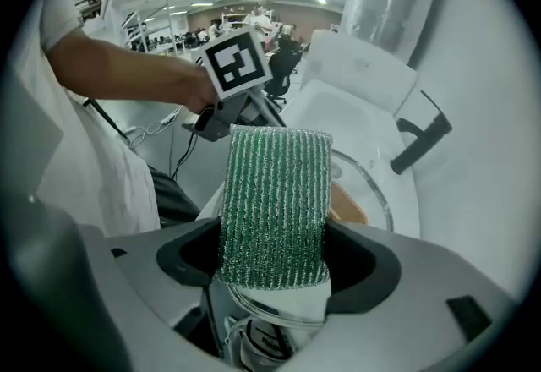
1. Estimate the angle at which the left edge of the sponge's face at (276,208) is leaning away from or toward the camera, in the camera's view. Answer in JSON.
{"direction": "toward", "degrees": 3}
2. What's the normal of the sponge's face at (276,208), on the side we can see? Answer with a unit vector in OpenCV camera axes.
(0.00, -0.09, -1.00)
